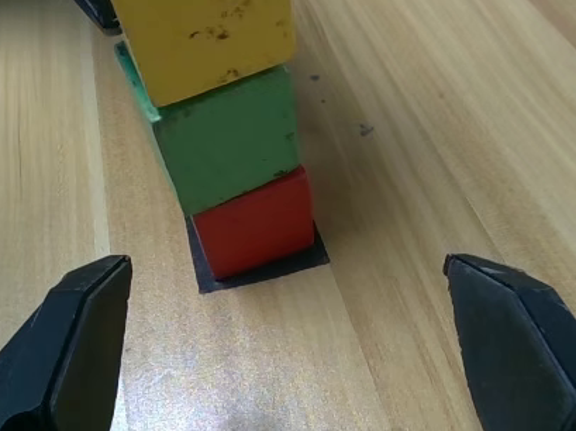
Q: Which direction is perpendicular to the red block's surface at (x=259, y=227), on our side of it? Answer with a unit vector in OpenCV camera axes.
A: x=0.34, y=0.68, z=-0.65
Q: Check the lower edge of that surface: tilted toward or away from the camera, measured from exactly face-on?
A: Away.
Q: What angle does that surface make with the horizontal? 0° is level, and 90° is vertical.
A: 87°.
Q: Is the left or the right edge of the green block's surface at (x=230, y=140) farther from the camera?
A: Right.
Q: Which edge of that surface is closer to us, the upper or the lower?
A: Upper.
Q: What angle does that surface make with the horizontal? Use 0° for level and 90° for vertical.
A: 86°.
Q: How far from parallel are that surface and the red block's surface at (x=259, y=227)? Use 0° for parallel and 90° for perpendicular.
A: 3°.
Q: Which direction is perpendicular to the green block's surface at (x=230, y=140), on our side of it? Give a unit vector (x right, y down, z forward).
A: x=0.40, y=0.66, z=-0.64
